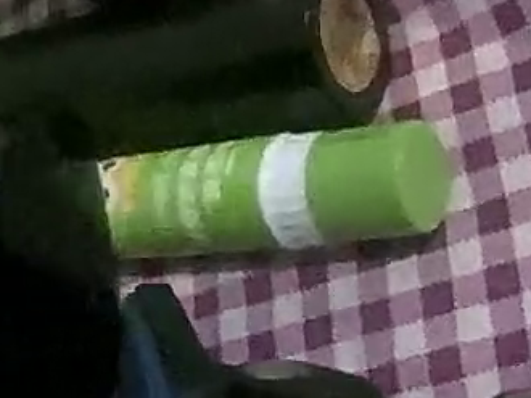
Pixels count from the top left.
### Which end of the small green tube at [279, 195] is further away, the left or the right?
left

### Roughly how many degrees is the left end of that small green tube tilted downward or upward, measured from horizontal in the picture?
down by 6°

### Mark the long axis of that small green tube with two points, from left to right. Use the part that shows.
[105, 213] and [452, 175]

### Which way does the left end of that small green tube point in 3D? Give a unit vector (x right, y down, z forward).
(-0.86, 0.09, 0.50)

